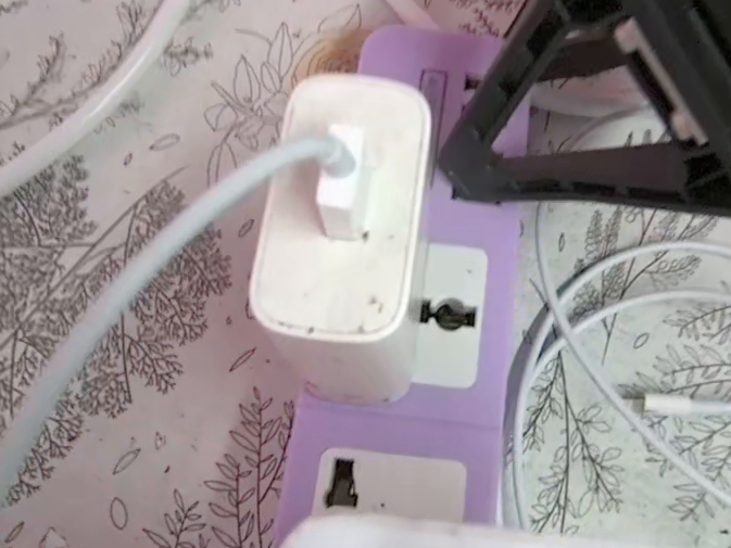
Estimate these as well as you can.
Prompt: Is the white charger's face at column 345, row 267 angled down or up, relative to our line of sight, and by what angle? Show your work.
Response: Normal (right, down, forward): x=-0.09, y=-0.21, z=-0.97
Result: up by 13°

